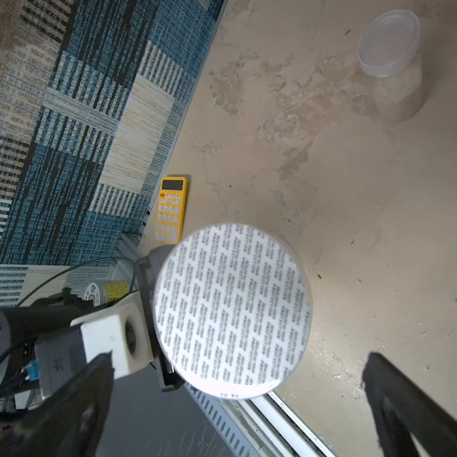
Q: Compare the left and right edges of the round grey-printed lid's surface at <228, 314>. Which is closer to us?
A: right
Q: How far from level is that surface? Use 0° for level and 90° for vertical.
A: 24 degrees
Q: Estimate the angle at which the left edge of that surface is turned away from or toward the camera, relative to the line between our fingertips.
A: 12 degrees away
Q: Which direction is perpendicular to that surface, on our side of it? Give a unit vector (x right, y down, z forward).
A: [-0.25, -0.10, -0.96]
